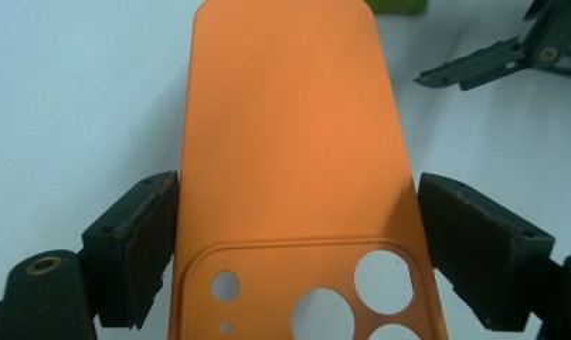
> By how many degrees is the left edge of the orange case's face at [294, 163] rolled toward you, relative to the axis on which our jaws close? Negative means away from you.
2
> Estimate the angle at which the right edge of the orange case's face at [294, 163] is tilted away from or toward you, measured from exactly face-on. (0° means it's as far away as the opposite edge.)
Away by 7°
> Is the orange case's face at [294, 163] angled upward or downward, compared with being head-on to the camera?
Up
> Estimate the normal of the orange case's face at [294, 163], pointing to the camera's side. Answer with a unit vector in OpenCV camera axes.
[0.08, -0.38, -0.92]
